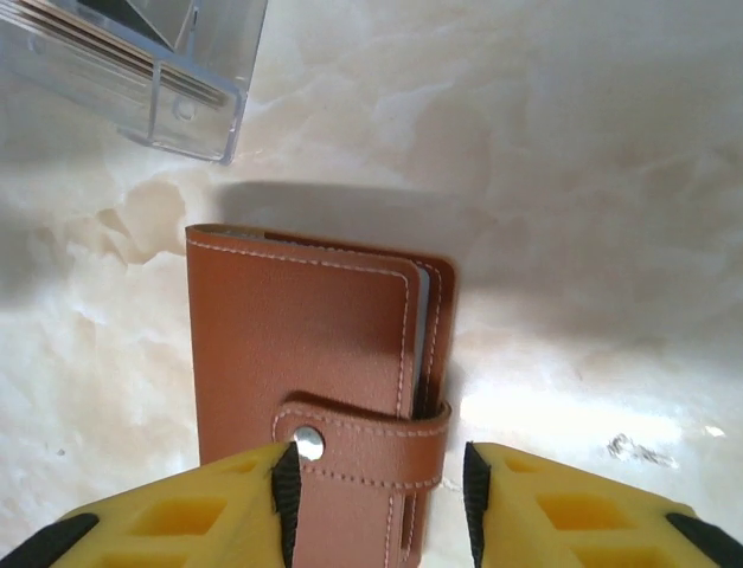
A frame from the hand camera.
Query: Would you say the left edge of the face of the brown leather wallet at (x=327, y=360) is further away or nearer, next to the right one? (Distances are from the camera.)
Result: Further away.
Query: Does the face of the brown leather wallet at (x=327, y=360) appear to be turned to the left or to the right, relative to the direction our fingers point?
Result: Left.
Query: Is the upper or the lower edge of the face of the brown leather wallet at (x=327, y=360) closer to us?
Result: Upper.
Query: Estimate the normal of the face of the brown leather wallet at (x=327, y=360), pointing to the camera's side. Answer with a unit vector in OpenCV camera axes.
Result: x=-0.38, y=0.24, z=-0.89
